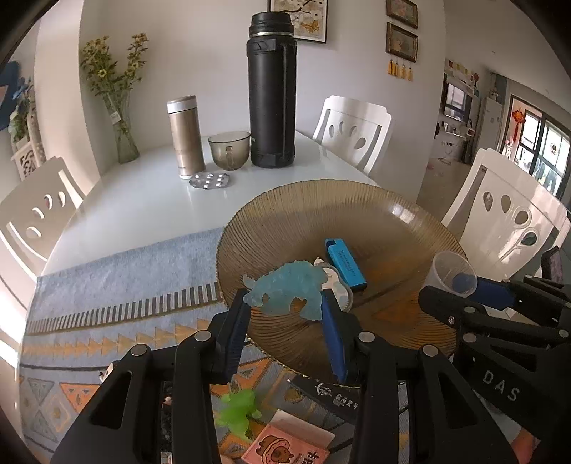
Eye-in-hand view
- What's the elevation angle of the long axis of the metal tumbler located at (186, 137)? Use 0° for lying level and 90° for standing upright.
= 89 degrees
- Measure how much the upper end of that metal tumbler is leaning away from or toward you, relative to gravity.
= 0 degrees
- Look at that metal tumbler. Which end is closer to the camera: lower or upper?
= The upper end
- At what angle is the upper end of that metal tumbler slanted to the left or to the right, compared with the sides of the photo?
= 9 degrees to the left
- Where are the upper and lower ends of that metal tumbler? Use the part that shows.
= (181, 97) and (193, 177)
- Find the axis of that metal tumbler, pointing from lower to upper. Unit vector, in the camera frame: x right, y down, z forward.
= (0.01, -0.78, -0.63)
